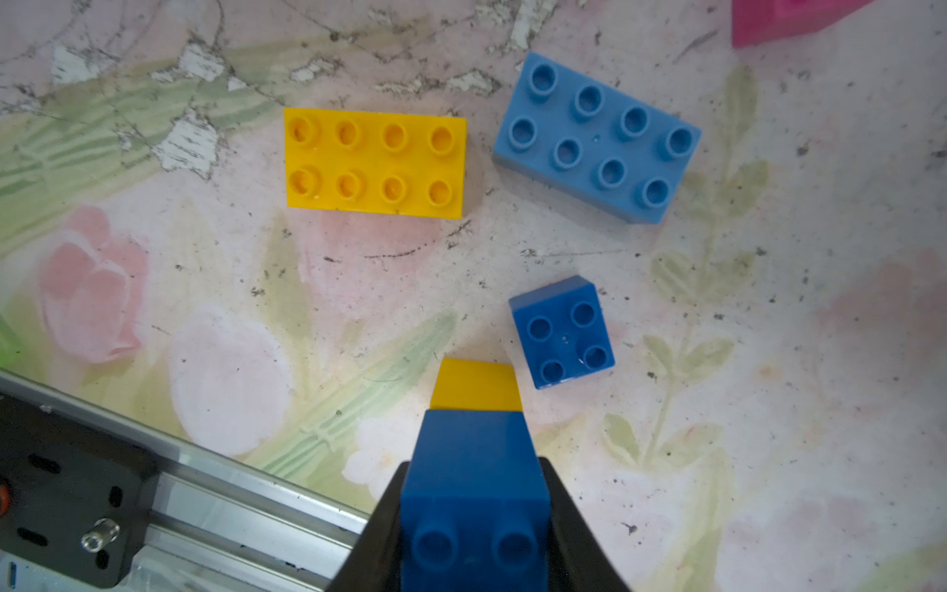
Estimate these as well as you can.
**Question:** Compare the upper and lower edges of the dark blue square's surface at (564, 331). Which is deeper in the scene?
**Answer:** Lower

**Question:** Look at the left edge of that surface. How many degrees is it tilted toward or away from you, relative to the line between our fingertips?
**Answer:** 1° away

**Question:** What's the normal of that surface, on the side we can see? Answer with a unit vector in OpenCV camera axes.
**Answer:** x=-0.01, y=0.16, z=-0.99

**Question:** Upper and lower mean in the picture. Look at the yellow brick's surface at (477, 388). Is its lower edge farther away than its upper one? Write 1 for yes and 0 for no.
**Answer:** 0

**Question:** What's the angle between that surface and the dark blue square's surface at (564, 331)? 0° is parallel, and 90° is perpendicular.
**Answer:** 89°

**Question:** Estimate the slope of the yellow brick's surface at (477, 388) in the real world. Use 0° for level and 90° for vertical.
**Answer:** 88°

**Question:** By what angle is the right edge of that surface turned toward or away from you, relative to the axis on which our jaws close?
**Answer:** 3° away

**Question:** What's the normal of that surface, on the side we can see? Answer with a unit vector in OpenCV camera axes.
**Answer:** x=0.06, y=-0.98, z=-0.17

